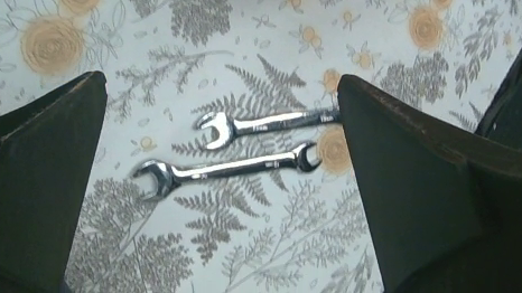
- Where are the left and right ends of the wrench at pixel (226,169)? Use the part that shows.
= (133,183) and (318,155)
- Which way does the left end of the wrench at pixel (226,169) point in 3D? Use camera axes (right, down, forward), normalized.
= x=-0.90, y=0.13, z=-0.42
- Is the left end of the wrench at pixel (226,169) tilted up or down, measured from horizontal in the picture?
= Down.
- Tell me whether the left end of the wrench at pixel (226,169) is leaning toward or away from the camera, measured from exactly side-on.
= Toward the camera.
